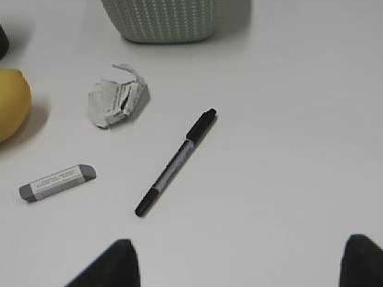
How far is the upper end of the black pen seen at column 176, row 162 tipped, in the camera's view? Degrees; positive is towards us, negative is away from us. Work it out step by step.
Ends: upper column 213, row 110; lower column 138, row 216
Axis, lower to upper (right, down, forward): [0.49, -0.69, 0.53]
Result: -29
